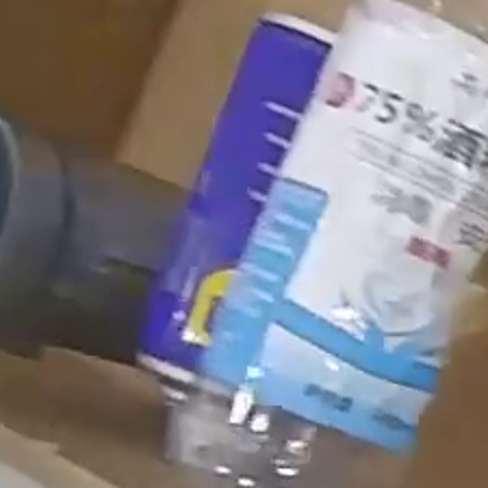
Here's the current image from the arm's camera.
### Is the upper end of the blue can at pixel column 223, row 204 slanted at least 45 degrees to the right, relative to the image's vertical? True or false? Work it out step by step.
Ends: upper column 300, row 17; lower column 153, row 392
Result: False

